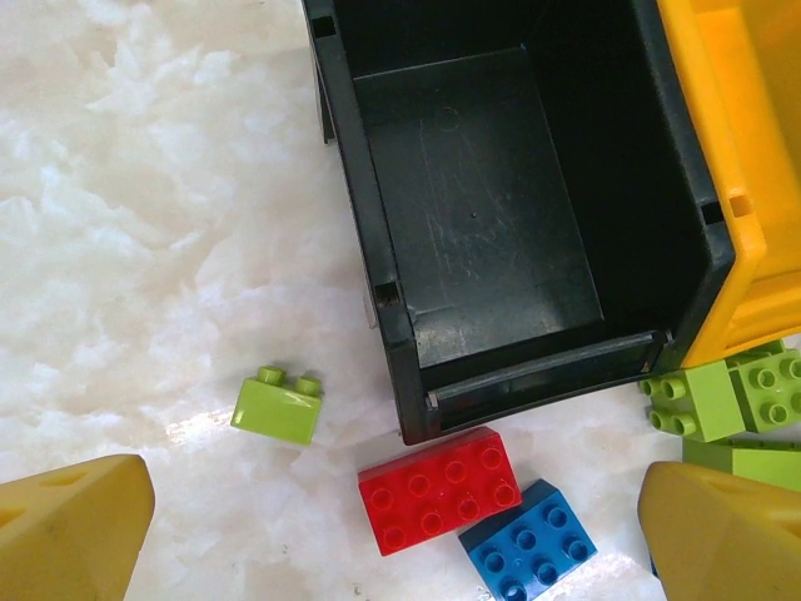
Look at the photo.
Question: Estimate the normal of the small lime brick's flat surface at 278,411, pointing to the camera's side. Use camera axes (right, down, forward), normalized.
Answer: x=0.11, y=-0.09, z=-0.99

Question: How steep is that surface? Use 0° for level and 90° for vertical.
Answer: 2°

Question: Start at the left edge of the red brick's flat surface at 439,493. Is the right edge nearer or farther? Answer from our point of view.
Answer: farther

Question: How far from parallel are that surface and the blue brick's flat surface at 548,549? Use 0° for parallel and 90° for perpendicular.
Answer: 1°

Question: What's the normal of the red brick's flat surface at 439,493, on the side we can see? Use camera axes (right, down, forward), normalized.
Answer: x=0.10, y=-0.15, z=-0.98

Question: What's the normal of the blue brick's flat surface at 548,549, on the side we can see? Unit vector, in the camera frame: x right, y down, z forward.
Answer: x=0.09, y=-0.14, z=-0.99

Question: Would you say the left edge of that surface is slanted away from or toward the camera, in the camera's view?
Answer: toward

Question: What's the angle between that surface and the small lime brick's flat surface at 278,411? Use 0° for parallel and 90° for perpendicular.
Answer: 3°

